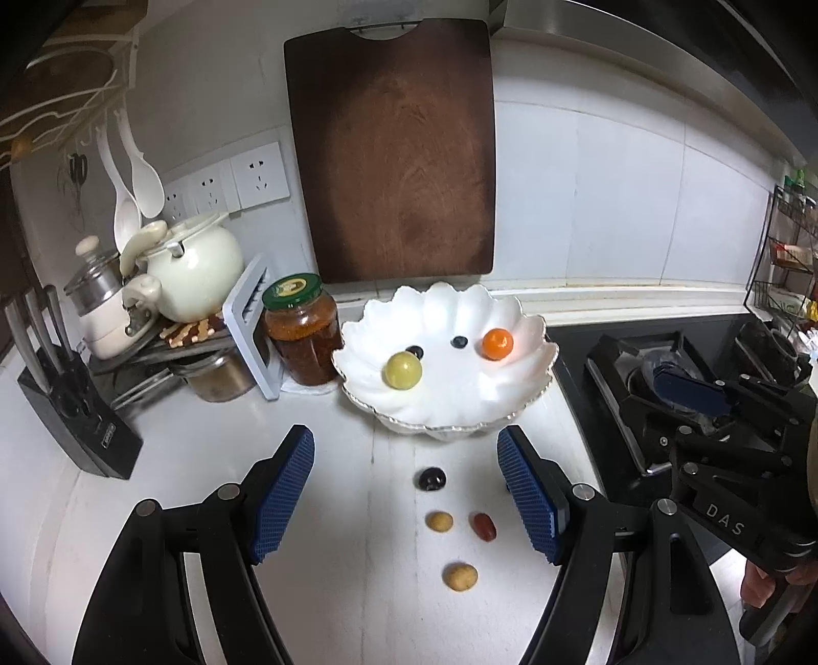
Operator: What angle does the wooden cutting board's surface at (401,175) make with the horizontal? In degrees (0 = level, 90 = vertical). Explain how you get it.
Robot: Normal (right, down, forward): x=0.00, y=0.59, z=-0.81
Up: x=-0.09, y=-0.79, z=-0.61
Result: 88°
